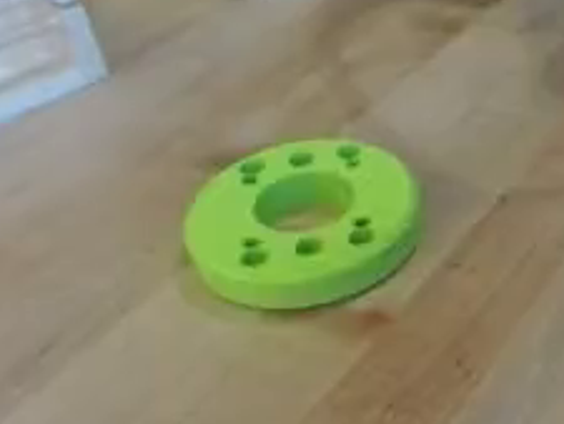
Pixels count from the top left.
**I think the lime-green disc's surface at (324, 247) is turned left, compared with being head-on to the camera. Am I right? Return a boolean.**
True

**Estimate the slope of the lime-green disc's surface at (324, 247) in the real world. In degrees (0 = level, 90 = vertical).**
1 degree.

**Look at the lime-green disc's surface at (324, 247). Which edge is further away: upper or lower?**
The upper edge.

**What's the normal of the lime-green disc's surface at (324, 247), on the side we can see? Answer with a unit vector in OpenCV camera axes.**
x=-0.21, y=-0.74, z=-0.64

